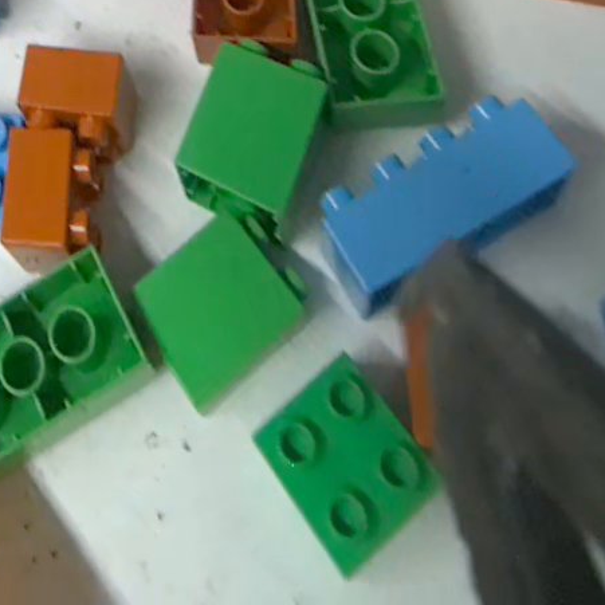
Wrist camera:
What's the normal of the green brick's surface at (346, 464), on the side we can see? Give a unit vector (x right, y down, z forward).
[0.00, -0.16, -0.99]

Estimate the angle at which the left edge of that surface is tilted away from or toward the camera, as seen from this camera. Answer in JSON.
{"direction": "toward", "degrees": 2}

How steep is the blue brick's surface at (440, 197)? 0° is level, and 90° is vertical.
1 degree

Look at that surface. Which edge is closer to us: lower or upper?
Lower

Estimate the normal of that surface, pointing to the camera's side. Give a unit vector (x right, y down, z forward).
[0.00, -0.22, -0.98]

